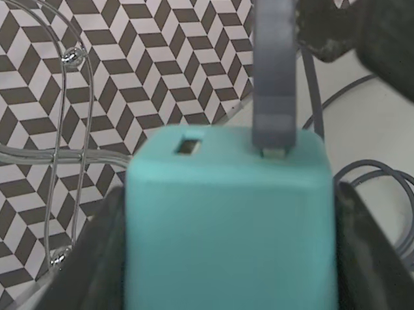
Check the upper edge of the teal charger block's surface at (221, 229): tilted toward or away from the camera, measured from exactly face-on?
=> Toward
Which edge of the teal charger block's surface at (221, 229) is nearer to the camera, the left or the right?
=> Right
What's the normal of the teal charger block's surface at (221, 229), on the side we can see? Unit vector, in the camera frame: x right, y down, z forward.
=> [-0.19, 0.34, -0.92]
